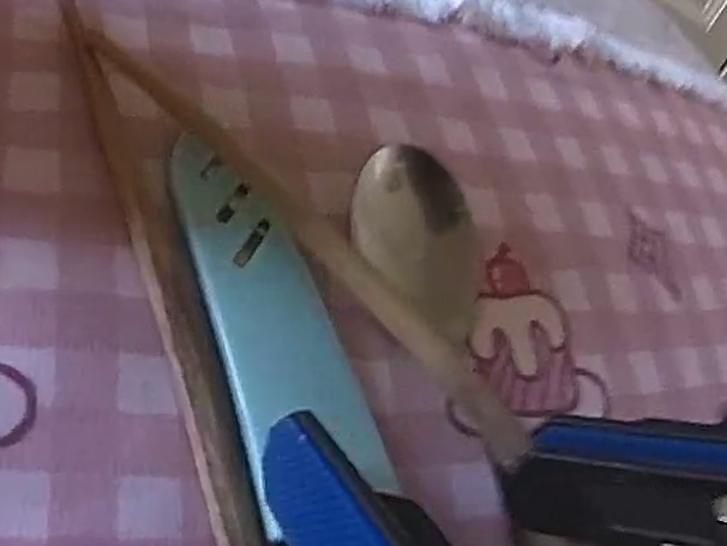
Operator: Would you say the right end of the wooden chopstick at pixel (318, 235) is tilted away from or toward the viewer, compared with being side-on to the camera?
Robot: toward the viewer
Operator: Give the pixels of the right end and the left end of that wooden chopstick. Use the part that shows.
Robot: (524, 459) and (88, 28)
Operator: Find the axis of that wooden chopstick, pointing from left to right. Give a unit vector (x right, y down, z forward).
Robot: [0.71, 0.68, -0.20]
